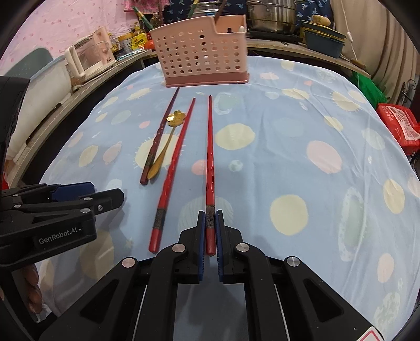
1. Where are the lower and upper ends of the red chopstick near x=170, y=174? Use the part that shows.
x=153, y=253 and x=194, y=97
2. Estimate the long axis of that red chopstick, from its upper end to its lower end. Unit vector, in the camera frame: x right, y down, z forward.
[-0.08, 0.78, -0.62]
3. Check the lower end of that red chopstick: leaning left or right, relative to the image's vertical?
left
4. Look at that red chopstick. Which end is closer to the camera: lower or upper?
lower
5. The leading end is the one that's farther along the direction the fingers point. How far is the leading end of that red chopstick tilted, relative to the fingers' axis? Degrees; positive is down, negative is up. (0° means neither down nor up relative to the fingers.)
-39
